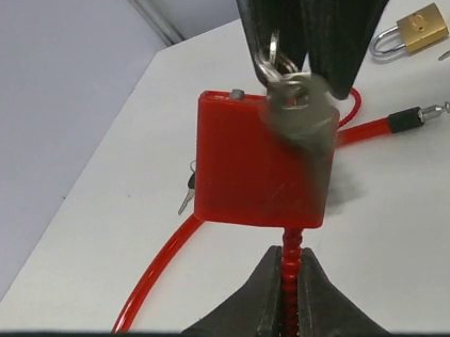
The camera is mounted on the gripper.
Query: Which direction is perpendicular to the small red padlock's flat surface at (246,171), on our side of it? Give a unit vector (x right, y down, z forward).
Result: x=-0.10, y=0.22, z=-0.97
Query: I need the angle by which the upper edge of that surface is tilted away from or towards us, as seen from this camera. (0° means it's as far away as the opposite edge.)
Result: Towards us by 13 degrees.
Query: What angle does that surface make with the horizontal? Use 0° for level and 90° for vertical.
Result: 63 degrees.
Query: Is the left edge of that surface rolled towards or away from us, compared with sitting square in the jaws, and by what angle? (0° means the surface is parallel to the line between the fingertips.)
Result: Towards us by 4 degrees.
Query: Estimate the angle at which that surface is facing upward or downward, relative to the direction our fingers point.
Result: Upward by 33 degrees.
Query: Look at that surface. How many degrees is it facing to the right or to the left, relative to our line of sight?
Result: To the left by 3 degrees.
